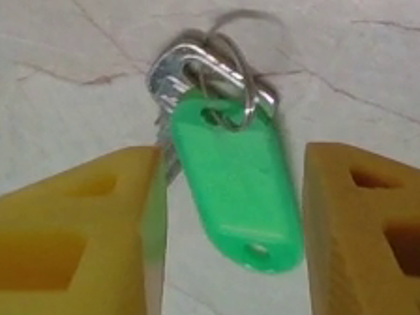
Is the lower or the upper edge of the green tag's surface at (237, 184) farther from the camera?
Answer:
The lower edge.
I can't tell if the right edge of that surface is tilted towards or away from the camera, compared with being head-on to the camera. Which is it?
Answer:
Towards.
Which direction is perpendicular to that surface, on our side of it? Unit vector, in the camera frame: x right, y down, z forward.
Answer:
x=-0.33, y=0.71, z=-0.62
